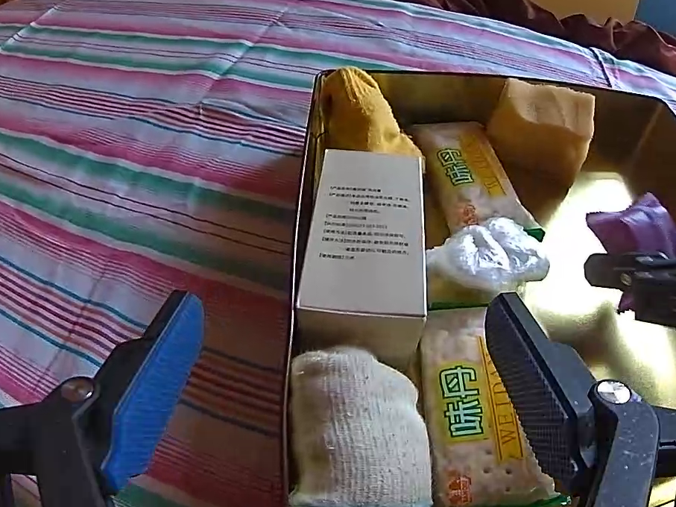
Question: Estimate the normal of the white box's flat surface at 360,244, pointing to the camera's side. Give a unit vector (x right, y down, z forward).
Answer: (0.01, -0.62, -0.78)

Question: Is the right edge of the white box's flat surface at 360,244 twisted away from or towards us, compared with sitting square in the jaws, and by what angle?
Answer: 0 degrees.

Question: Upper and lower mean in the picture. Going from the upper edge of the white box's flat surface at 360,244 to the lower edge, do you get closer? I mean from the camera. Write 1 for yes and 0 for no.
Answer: 1

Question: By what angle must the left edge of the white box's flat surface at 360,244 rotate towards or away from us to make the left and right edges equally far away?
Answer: Turn it away from us by 3 degrees.

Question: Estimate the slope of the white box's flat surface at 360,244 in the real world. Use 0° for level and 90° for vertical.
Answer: 3 degrees.

